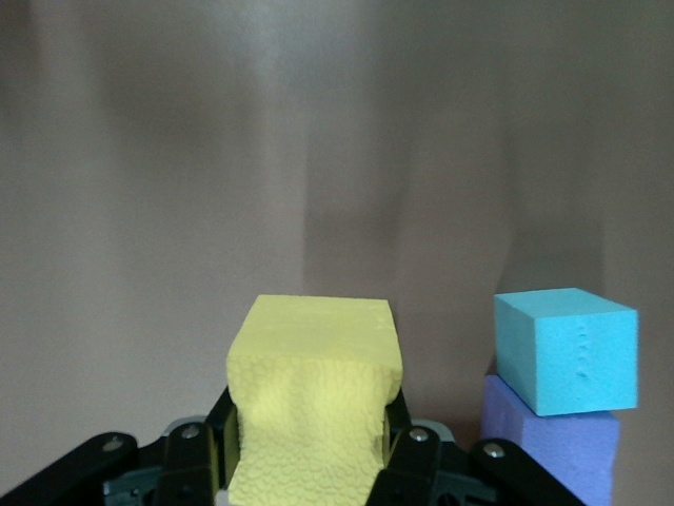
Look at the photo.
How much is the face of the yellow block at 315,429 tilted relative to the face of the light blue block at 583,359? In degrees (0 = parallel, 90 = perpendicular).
2 degrees
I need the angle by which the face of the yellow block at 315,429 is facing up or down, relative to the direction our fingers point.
4 degrees down
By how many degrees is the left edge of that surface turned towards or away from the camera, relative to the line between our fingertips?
0 degrees
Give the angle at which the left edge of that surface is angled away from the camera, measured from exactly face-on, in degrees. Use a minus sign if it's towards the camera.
3
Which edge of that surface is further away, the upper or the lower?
the lower edge
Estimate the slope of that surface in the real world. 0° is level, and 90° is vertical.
2 degrees
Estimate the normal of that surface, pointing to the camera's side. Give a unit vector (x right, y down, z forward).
x=0.00, y=0.15, z=-0.99
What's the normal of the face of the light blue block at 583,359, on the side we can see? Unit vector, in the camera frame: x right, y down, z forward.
x=0.01, y=0.12, z=-0.99
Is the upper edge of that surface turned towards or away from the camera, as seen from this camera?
towards the camera
